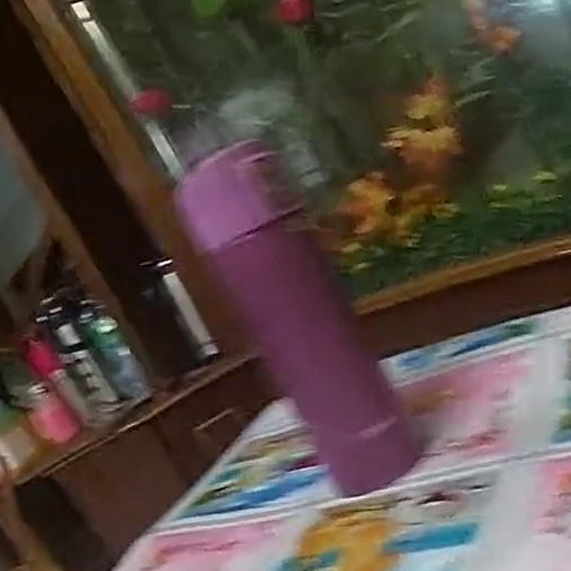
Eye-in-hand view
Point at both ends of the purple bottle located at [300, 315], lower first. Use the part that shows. [388, 485] and [210, 152]
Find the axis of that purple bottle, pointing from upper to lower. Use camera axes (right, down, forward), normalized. [0.45, 0.89, 0.10]
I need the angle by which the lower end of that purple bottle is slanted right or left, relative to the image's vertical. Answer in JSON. {"direction": "right", "degrees": 28}
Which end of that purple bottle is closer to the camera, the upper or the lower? the upper end
